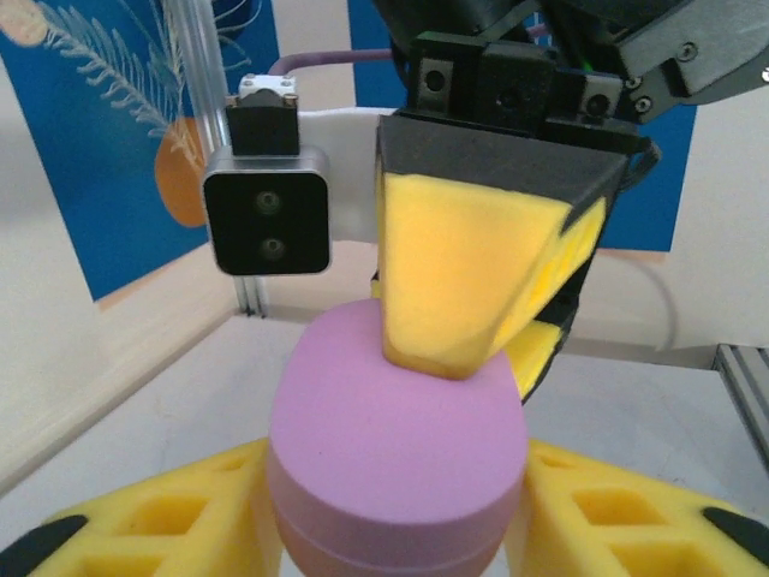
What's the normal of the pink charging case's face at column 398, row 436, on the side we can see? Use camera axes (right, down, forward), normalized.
x=0.10, y=-0.89, z=-0.44
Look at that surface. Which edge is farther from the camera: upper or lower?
upper
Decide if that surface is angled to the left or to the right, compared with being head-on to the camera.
right
